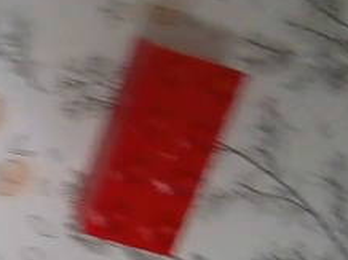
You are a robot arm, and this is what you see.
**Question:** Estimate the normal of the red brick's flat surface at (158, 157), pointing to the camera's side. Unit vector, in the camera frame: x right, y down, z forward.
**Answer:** (0.29, 0.31, -0.91)

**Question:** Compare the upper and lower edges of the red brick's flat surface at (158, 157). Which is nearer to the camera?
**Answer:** The upper edge

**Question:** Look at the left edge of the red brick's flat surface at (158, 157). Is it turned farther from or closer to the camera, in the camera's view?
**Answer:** Closer to the camera

